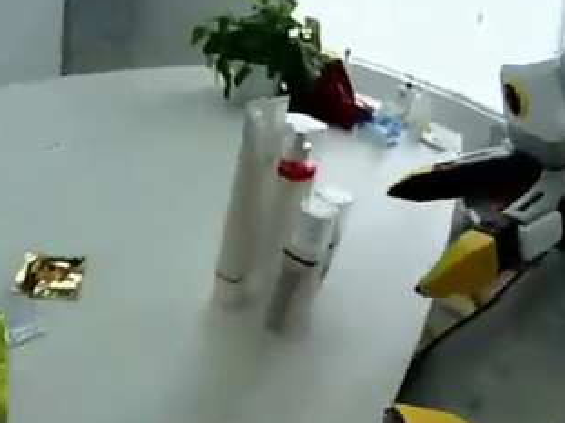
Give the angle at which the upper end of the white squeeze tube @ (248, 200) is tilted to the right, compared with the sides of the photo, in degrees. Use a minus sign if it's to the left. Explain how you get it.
Ends: upper (270, 93); lower (223, 306)
Result: 12
